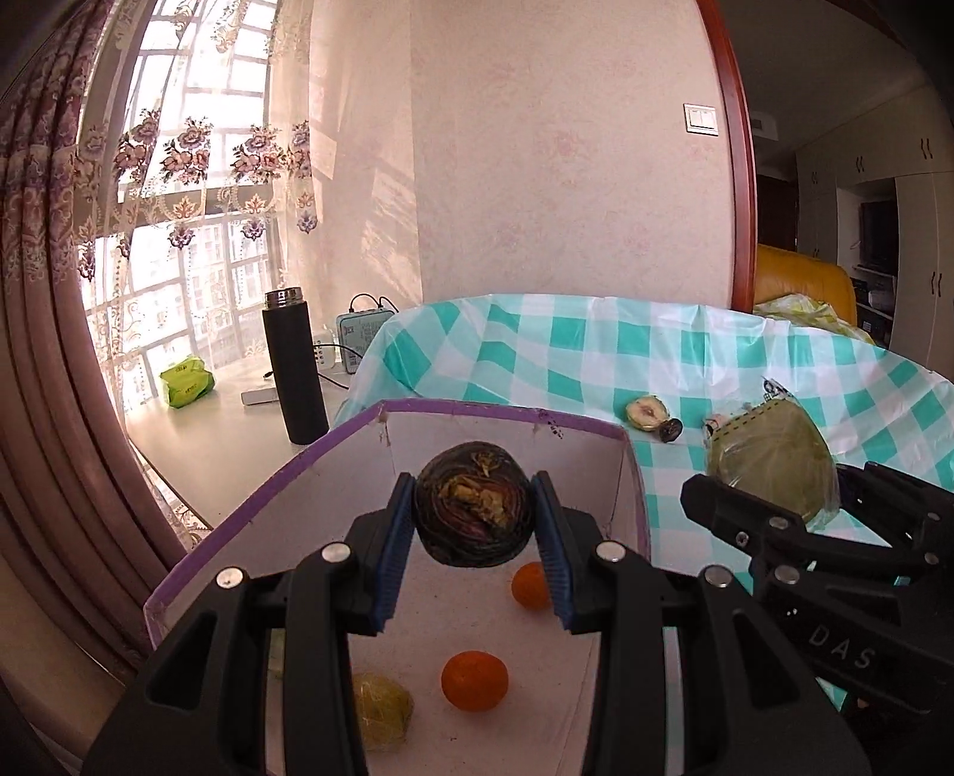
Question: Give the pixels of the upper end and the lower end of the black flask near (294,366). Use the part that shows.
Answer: (283,288) and (311,443)

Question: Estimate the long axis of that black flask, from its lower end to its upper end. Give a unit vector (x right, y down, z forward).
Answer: (-0.04, -0.93, -0.36)

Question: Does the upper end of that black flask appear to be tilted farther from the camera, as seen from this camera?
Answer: No

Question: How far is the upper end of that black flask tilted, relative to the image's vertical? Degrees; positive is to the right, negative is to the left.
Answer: -11

